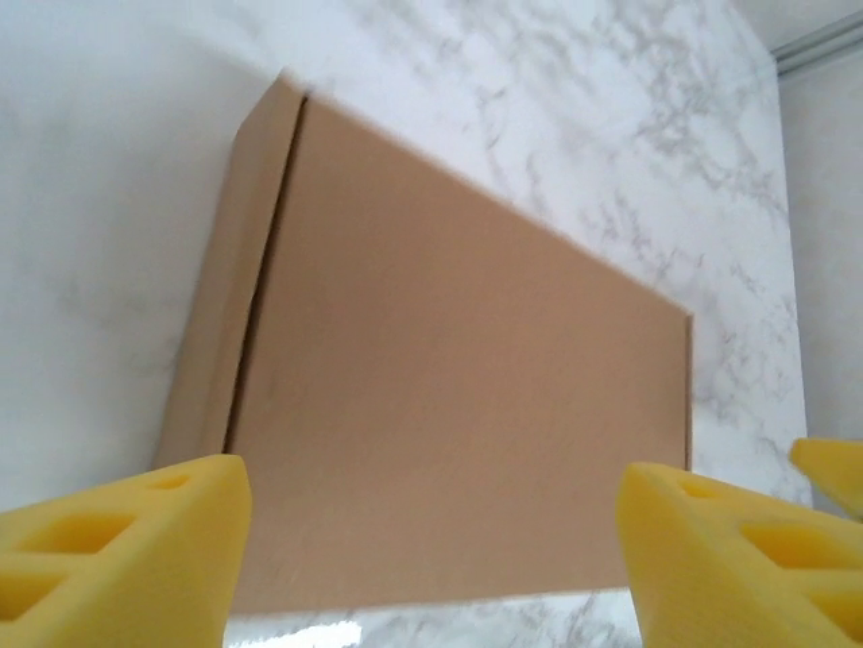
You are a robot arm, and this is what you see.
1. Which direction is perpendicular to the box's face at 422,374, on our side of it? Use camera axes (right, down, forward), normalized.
[0.64, -0.09, -0.76]
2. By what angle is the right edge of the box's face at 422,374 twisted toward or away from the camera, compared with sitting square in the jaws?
41 deg away.
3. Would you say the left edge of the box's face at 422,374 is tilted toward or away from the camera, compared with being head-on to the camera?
Toward.
